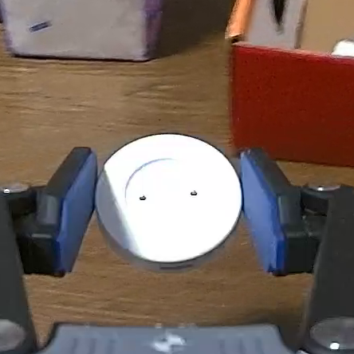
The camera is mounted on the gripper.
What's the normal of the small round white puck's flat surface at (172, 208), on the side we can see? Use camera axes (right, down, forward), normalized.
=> (-0.03, -0.53, -0.85)
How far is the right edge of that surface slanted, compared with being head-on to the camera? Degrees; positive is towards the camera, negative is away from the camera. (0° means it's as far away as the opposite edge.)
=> 2
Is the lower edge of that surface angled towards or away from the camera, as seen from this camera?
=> towards
